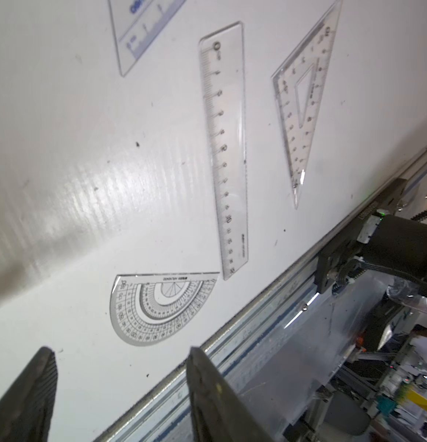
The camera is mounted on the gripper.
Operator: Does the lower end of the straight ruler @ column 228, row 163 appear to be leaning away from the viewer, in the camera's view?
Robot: yes
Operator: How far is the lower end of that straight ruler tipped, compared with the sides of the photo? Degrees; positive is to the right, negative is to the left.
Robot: 4
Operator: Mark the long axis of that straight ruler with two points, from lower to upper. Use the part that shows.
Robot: column 236, row 280 and column 219, row 28
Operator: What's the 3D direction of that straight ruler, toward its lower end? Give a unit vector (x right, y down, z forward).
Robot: [0.09, 0.78, 0.61]
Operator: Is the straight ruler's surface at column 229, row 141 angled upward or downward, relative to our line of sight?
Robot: down
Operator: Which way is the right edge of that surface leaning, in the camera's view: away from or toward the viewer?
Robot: away
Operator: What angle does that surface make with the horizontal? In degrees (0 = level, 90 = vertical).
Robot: 0 deg
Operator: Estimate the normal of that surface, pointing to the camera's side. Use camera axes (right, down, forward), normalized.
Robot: [0.74, 0.36, -0.57]
